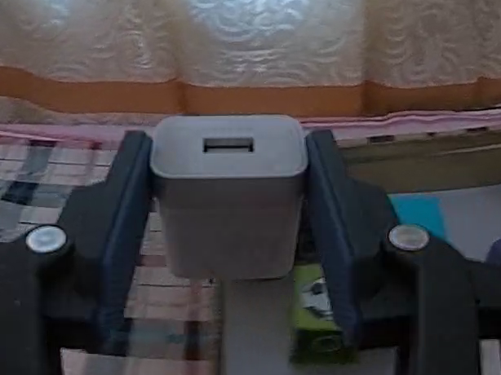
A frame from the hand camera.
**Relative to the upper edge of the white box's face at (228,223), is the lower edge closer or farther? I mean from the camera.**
Farther

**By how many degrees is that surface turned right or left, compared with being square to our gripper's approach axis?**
1 degree left

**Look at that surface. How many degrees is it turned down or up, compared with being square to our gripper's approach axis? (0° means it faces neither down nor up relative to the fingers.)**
13 degrees down

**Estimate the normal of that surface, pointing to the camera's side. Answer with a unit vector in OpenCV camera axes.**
x=0.02, y=0.74, z=-0.67

